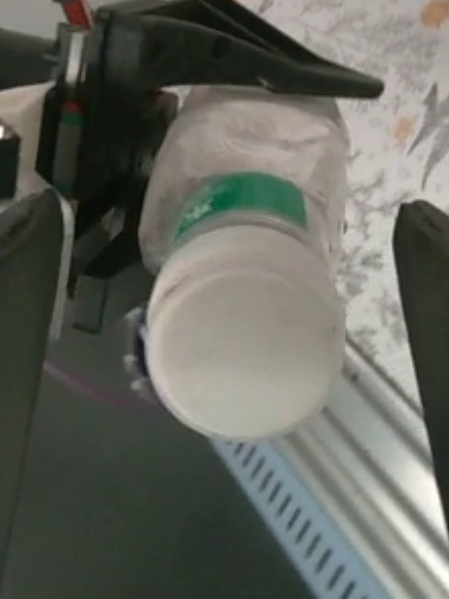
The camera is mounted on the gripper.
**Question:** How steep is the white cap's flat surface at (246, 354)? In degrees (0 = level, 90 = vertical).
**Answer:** 55 degrees

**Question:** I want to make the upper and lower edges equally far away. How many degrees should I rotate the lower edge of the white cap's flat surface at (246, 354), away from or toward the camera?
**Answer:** turn it toward the camera by 28 degrees

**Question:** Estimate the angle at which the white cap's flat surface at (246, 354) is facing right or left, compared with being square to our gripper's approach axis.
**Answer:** 0 degrees

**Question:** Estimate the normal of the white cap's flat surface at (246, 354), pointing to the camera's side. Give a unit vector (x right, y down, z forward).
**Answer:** [-0.02, 0.41, -0.91]

